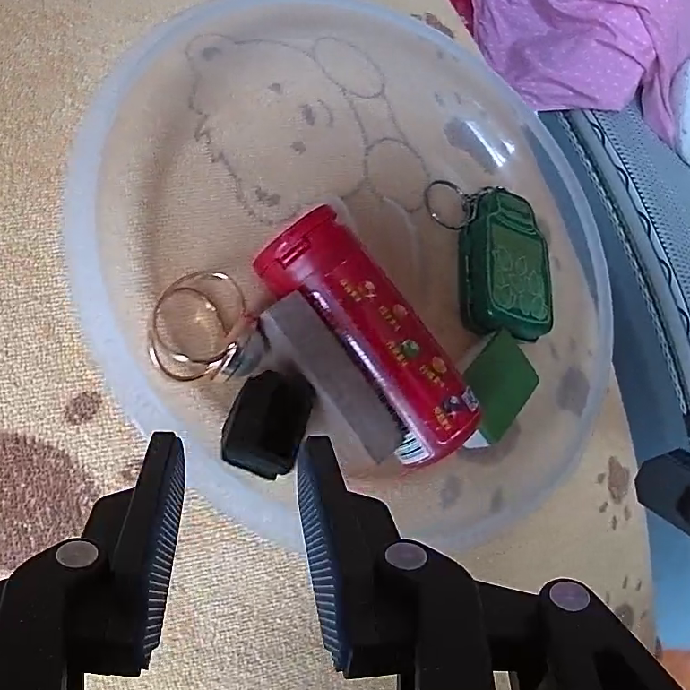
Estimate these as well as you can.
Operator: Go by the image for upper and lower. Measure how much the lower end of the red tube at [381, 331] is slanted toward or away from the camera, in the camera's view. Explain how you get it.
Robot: Ends: lower [467, 440]; upper [291, 224]
Axis, upper to lower (right, down, forward): x=0.63, y=0.77, z=0.06
Result: 5 degrees away from the camera
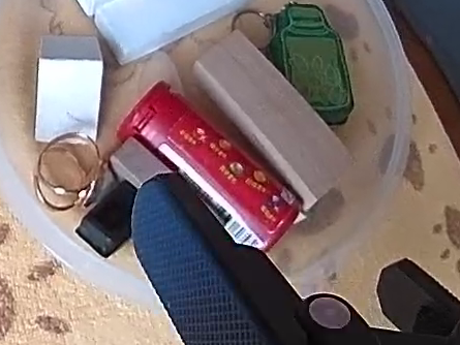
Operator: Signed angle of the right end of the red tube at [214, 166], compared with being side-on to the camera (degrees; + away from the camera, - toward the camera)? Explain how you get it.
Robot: Ends: right [288, 233]; left [137, 100]
Axis, left to right (right, down, forward): x=0.76, y=0.65, z=0.04
Result: 1
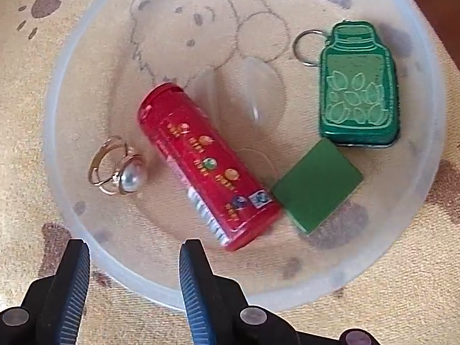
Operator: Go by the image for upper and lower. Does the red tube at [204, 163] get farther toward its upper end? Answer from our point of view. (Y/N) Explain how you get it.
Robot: Ends: upper [149, 92]; lower [257, 236]
Axis, lower to upper (right, down, forward): x=-0.58, y=-0.75, z=0.32
Result: Y
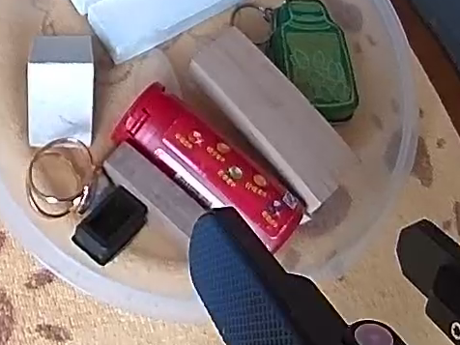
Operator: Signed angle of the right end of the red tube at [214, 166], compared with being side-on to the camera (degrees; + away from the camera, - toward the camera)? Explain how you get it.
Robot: Ends: right [295, 229]; left [131, 105]
Axis, left to right (right, down, forward): x=0.80, y=0.59, z=0.05
Result: 1
